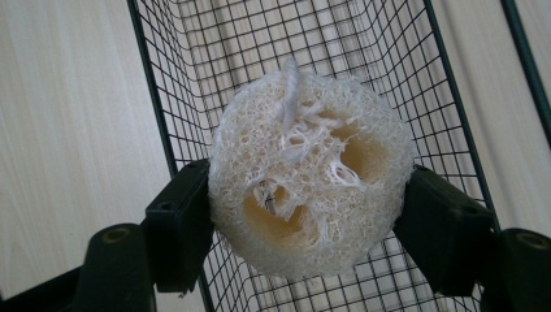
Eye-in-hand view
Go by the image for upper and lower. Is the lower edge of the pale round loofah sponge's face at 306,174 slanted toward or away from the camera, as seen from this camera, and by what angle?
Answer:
12 degrees away
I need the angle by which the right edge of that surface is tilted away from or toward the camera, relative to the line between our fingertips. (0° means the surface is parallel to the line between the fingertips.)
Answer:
4 degrees away
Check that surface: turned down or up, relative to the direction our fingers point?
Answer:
up
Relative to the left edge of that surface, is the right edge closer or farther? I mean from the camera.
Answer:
farther
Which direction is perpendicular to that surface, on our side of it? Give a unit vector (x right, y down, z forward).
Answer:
x=0.08, y=0.15, z=-0.99
